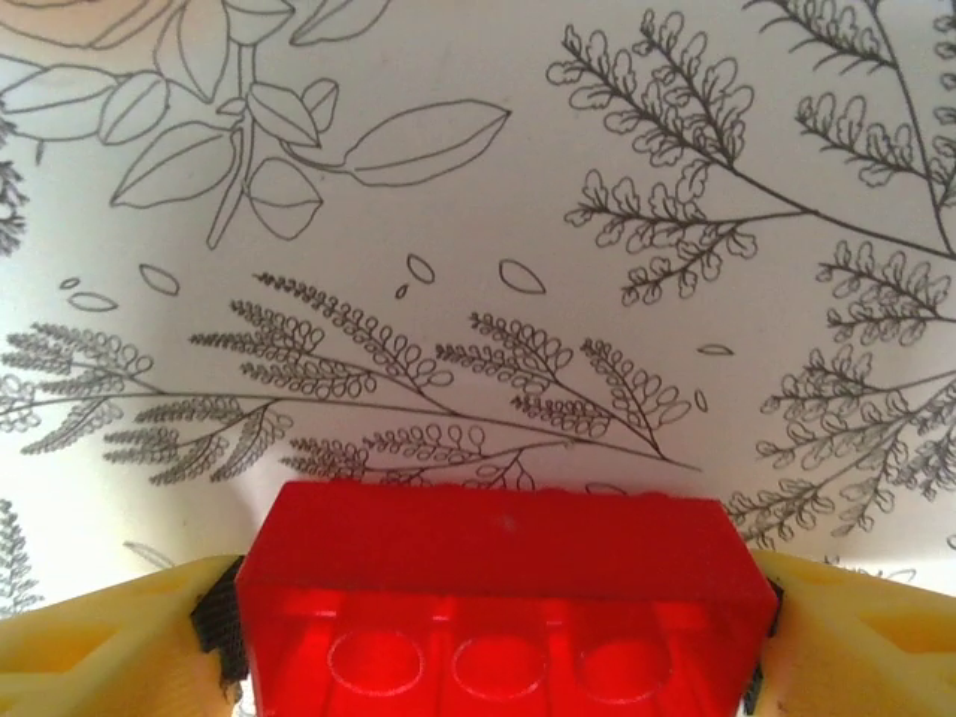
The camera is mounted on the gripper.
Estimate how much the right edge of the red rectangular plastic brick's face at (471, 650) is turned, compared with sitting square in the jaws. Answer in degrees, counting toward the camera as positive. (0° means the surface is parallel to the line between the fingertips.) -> 0
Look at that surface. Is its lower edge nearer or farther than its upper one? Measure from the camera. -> Farther.
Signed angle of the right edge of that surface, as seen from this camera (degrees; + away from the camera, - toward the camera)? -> 0
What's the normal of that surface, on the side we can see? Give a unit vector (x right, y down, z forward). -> x=0.00, y=0.32, z=-0.95
